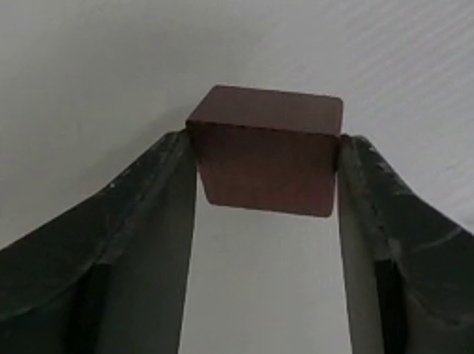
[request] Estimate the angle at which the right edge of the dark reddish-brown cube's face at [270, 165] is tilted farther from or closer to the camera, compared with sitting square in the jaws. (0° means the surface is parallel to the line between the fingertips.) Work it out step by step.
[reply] Normal (right, down, forward): (-0.17, 0.78, -0.60)
Line between the fingertips: (1.00, 0.00, -0.08)
Result: 7 deg closer.
